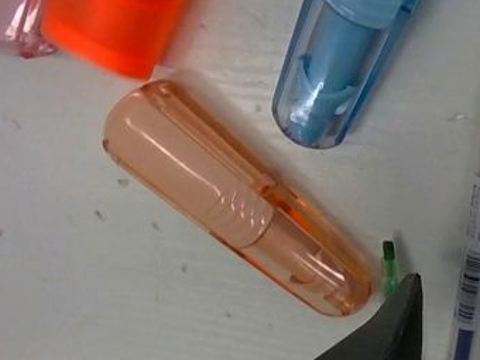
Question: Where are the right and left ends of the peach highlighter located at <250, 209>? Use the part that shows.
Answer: <363, 306> and <122, 98>

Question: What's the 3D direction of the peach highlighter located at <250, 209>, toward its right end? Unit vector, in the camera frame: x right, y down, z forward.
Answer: (0.73, 0.68, -0.01)

